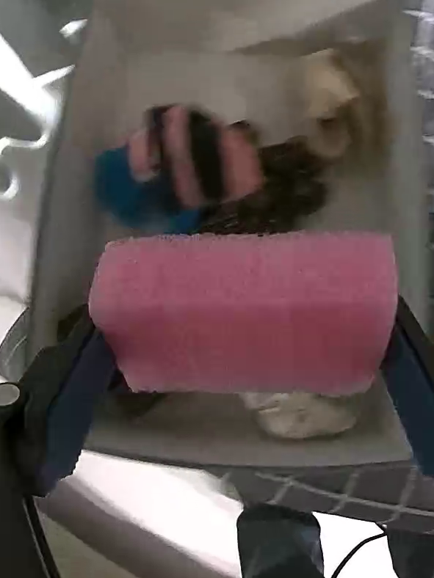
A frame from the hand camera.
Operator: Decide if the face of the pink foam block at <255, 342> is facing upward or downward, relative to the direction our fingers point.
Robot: downward
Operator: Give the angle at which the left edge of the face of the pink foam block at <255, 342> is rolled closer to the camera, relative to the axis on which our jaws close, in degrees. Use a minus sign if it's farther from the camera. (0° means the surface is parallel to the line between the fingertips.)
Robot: -5
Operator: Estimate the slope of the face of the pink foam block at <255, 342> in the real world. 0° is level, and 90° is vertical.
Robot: 42°
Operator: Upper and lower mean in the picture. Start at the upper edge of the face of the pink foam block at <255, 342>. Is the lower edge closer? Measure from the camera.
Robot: no
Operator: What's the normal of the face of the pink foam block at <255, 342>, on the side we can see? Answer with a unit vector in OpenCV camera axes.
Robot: x=-0.14, y=0.64, z=-0.76
